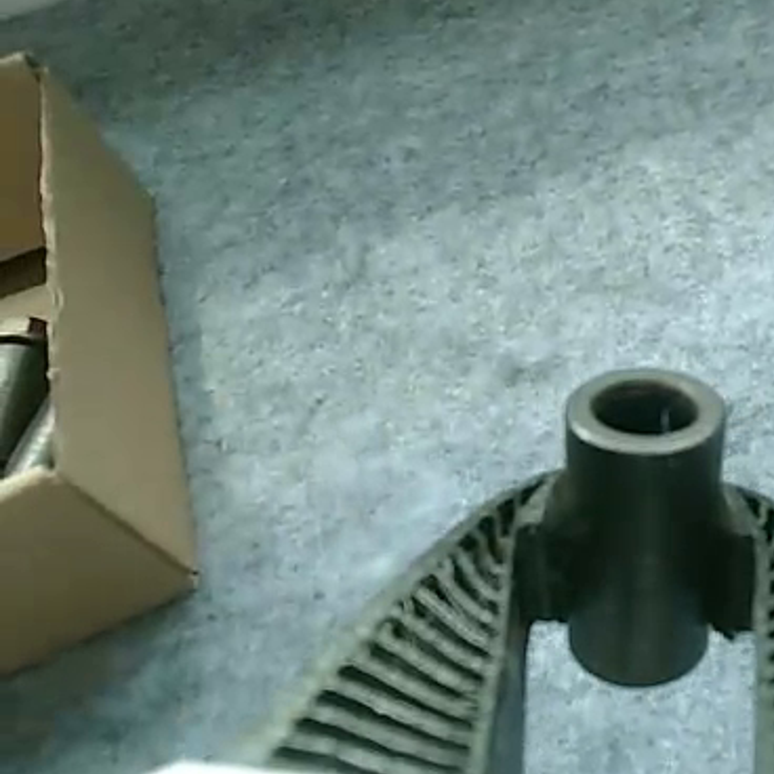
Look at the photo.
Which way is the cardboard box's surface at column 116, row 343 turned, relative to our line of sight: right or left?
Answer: Right
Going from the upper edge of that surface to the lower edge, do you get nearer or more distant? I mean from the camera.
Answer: Nearer
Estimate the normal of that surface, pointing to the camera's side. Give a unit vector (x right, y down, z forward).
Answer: x=0.90, y=-0.41, z=-0.14
